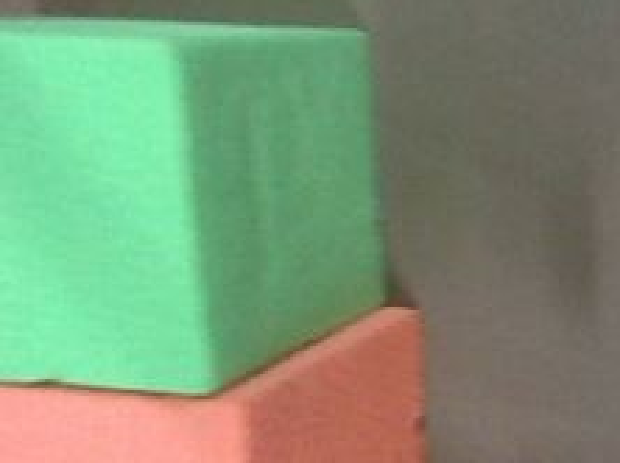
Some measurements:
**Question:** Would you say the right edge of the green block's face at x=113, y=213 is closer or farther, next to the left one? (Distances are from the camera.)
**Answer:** closer

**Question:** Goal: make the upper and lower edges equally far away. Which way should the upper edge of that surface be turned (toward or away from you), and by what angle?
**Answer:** turn it away from me by 14 degrees

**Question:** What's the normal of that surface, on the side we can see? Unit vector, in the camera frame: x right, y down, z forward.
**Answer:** [-0.49, 0.21, -0.85]

